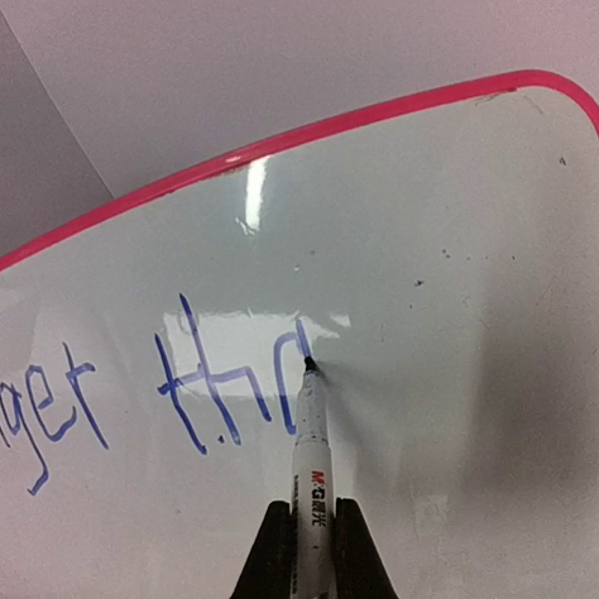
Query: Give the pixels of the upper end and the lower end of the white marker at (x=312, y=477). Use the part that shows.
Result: (x=310, y=356) and (x=314, y=598)
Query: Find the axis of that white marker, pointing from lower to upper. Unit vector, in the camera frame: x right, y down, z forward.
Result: x=0.02, y=-0.39, z=0.92
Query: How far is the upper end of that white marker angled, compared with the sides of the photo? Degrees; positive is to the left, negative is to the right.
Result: 1
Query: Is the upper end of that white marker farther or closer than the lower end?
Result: farther
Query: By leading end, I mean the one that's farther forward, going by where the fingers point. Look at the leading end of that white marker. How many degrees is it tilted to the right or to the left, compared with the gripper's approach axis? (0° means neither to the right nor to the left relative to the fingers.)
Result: 1° to the left
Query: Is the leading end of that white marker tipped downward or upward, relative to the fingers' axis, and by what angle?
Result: 4° downward
